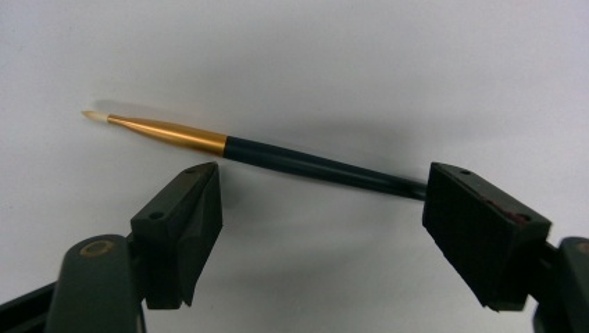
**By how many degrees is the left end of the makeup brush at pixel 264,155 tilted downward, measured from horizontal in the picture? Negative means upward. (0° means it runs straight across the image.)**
-13

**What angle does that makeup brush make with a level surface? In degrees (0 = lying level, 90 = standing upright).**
0°

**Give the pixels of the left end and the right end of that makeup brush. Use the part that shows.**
82,112 and 425,194

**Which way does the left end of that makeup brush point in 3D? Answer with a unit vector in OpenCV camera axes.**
[-0.96, -0.23, -0.15]

